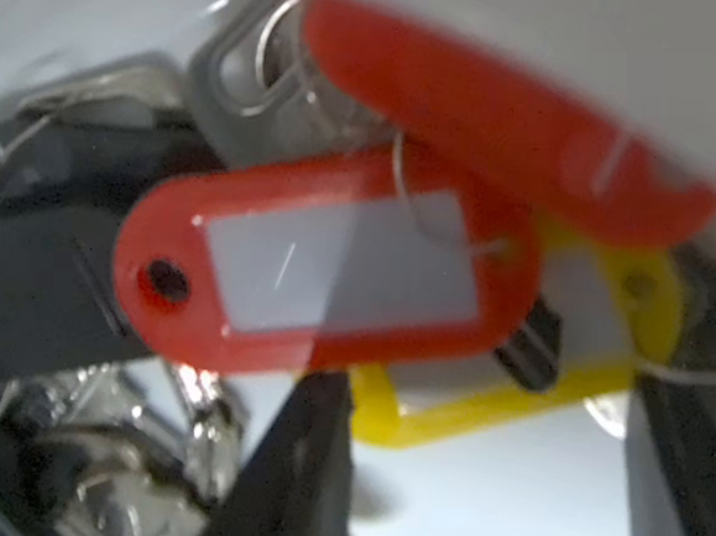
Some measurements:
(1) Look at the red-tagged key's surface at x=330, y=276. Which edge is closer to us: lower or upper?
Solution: Upper.
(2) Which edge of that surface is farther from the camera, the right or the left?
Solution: Left.
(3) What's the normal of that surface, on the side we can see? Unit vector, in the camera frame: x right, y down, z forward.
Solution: x=-0.25, y=0.46, z=-0.85
